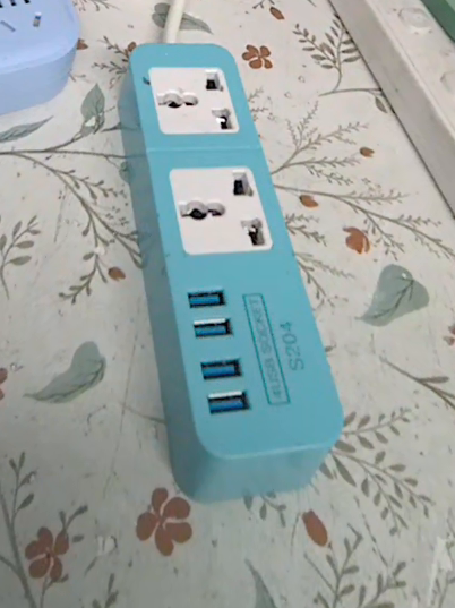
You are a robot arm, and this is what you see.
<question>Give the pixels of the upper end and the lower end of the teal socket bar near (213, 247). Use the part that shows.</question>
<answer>(172, 38) and (263, 498)</answer>
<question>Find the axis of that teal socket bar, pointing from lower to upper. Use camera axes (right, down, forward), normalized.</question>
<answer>x=-0.19, y=-0.88, z=0.43</answer>
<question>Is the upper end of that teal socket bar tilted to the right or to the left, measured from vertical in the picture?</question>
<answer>Left.</answer>
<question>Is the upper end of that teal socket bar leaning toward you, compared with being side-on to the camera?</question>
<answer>No.</answer>
